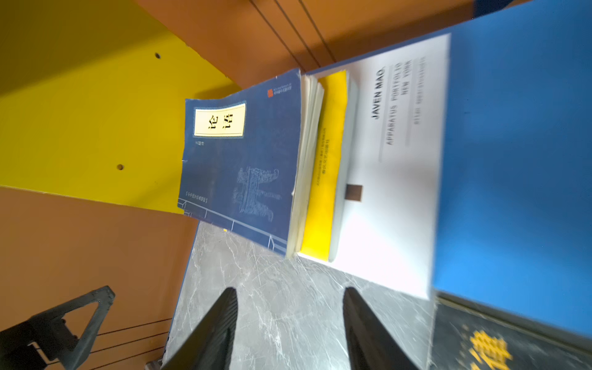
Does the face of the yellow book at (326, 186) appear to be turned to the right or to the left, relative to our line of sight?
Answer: to the left
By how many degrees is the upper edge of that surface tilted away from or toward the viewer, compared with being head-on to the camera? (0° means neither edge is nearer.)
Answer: away from the viewer by 9 degrees
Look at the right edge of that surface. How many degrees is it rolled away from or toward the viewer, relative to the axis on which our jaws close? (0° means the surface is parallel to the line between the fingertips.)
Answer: toward the viewer by 39 degrees
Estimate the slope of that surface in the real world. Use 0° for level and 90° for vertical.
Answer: 6 degrees
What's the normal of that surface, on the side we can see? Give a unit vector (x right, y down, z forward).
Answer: [-0.59, -0.15, -0.79]
